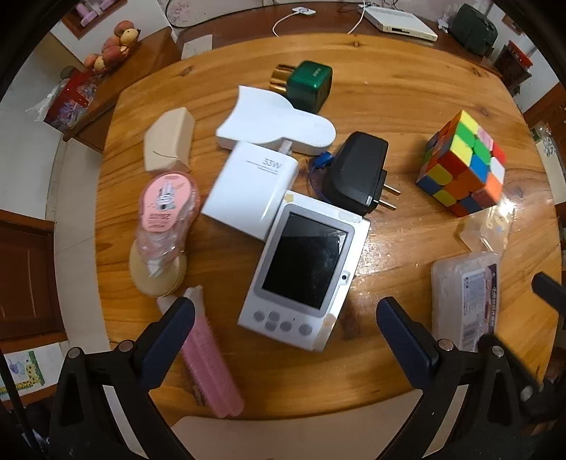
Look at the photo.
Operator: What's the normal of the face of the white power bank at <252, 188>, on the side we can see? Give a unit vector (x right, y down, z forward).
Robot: x=-0.04, y=-0.14, z=-0.99
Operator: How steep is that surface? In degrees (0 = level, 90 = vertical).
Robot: 2 degrees
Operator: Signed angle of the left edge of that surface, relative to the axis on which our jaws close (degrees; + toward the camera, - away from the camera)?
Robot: -3
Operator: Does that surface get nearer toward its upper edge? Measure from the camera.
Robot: no
